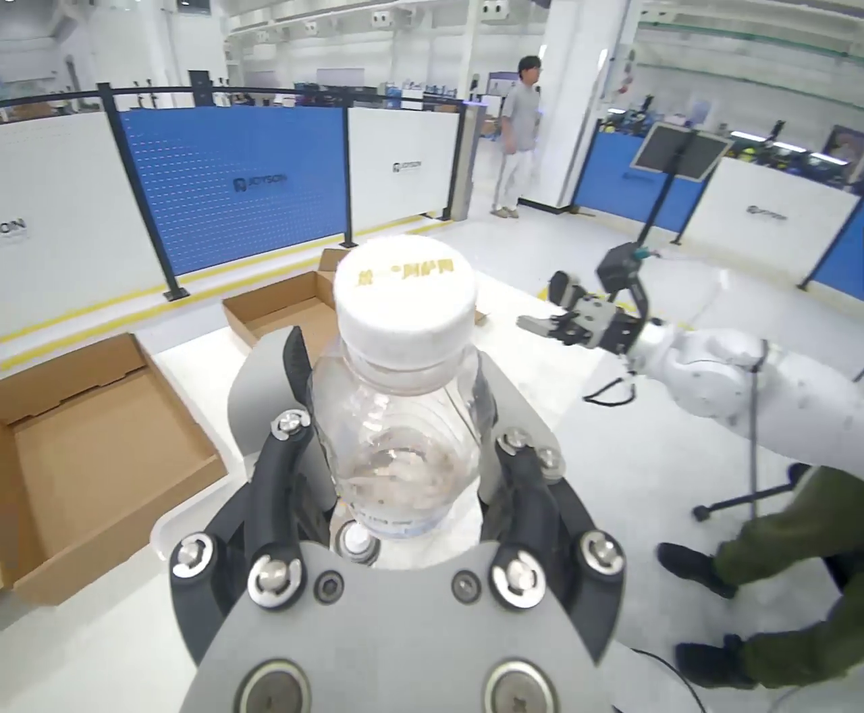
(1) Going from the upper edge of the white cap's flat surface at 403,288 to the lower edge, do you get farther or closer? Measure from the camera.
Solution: Closer.
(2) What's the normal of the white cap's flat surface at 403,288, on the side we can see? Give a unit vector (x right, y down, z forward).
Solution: x=0.07, y=-0.53, z=-0.84
